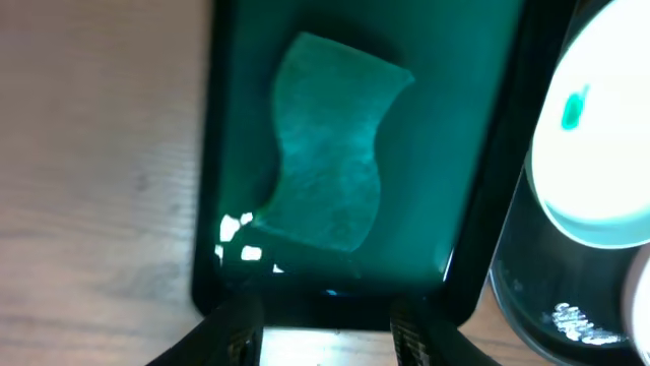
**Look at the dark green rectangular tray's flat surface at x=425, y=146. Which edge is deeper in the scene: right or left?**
Right.

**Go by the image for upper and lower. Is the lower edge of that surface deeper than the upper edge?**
Yes.

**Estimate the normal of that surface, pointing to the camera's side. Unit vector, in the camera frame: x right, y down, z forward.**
x=0.15, y=0.27, z=-0.95

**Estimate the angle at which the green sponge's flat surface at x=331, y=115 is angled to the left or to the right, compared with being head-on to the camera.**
Right by 7 degrees.

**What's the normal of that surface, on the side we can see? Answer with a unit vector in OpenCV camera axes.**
x=0.11, y=0.27, z=-0.96

